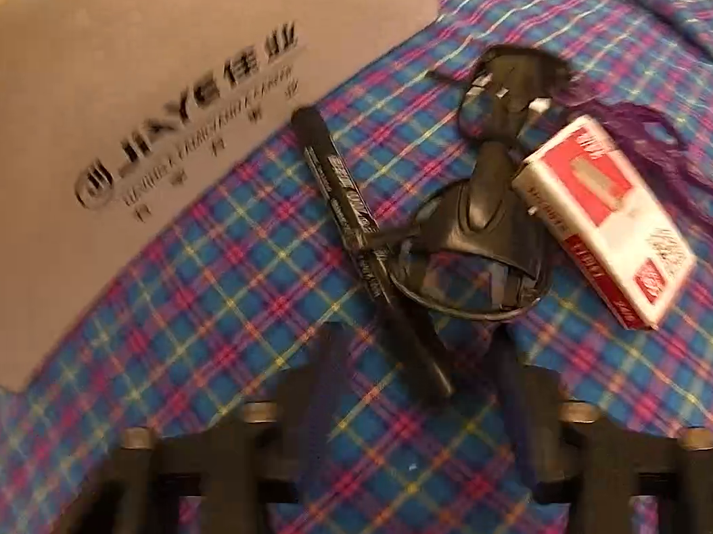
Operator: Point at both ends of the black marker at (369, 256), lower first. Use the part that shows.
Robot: (442, 402) and (301, 107)
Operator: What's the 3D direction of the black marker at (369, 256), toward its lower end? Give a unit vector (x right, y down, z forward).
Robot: x=0.37, y=0.81, z=-0.45
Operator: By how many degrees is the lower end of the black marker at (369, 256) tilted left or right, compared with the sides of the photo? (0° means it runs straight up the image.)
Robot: right by 26°
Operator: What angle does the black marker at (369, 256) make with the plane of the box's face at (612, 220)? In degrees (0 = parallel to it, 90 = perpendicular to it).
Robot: 18°
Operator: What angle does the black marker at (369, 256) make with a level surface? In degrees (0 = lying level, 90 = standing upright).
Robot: 0°
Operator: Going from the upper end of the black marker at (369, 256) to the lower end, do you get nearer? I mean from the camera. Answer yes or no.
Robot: yes
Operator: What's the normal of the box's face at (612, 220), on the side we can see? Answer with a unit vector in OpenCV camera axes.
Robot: x=0.07, y=-0.20, z=-0.98
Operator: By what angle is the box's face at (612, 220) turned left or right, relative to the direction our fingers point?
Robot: right by 14°
